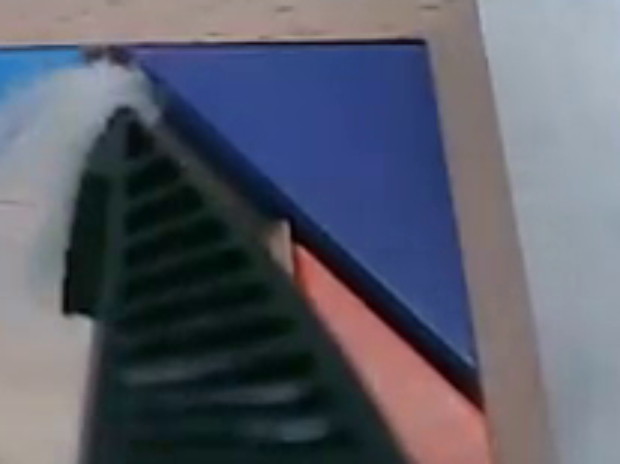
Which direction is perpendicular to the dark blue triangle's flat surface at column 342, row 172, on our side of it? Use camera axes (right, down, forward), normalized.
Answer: [0.50, -0.09, -0.86]
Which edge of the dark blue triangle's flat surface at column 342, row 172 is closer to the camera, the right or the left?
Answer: left
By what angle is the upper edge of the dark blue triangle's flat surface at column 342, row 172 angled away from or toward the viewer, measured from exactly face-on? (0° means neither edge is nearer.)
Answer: away by 9 degrees
